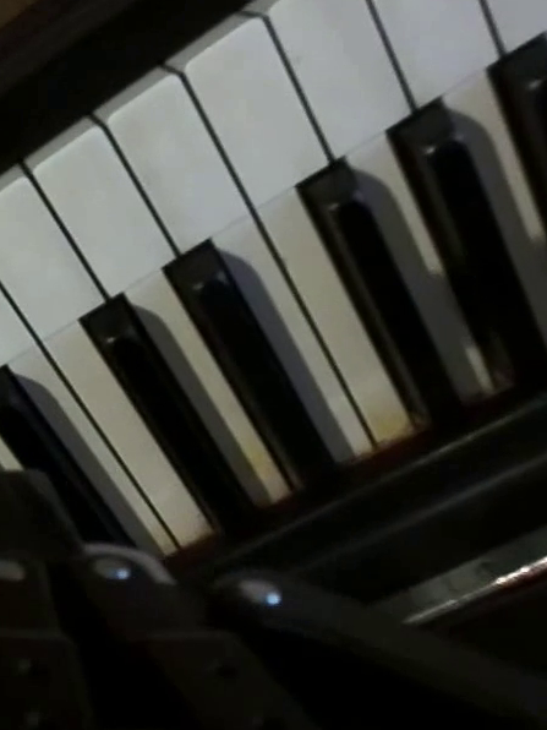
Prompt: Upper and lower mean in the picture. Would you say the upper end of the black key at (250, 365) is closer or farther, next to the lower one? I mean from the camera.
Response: Closer.

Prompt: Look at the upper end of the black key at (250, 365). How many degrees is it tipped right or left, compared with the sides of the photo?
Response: Left by 29°.

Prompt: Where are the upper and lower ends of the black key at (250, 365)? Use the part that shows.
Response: (188, 252) and (315, 482)

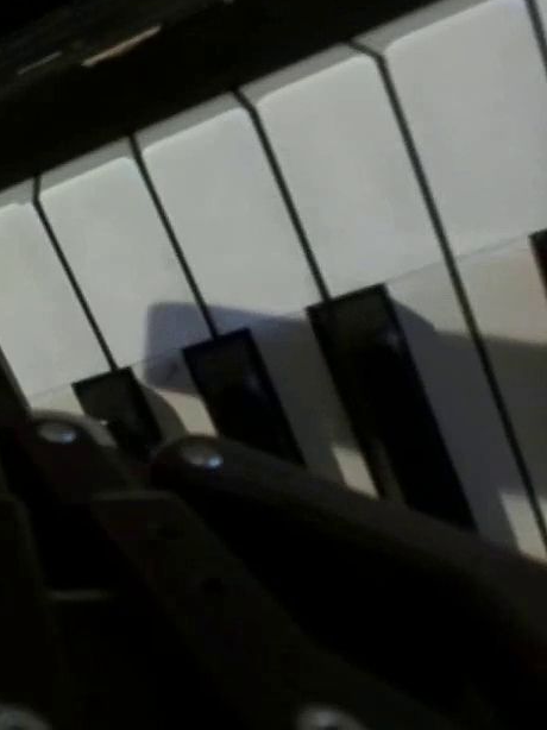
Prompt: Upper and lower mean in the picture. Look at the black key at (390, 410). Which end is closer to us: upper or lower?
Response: Upper.

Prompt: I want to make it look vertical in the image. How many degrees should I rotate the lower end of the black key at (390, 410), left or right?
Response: Turn it left by 22°.

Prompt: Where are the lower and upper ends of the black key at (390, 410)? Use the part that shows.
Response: (441, 534) and (342, 296)

